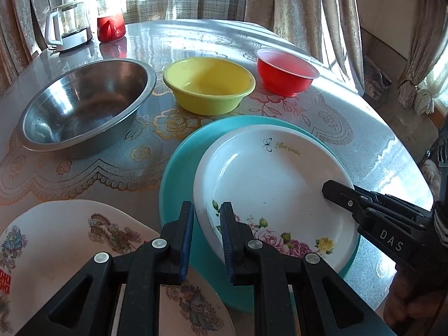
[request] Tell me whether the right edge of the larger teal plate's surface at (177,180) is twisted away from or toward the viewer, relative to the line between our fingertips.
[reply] away
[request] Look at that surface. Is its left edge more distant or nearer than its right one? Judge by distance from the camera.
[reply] nearer
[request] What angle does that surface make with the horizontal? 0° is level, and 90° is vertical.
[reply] 15°
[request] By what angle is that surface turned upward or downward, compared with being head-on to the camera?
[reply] up by 26°
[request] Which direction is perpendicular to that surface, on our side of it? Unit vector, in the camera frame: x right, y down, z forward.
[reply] (0.40, -0.49, -0.78)
